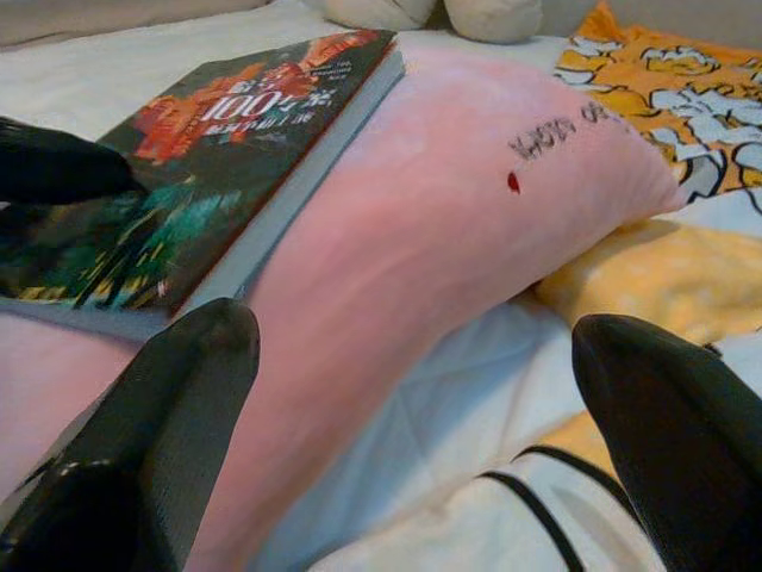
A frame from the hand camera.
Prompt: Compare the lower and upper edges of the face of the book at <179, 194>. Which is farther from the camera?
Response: the upper edge

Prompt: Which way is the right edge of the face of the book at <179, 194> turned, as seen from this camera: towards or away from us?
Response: towards us

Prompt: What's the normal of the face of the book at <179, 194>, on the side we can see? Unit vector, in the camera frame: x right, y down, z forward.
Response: x=-0.28, y=-0.68, z=-0.68

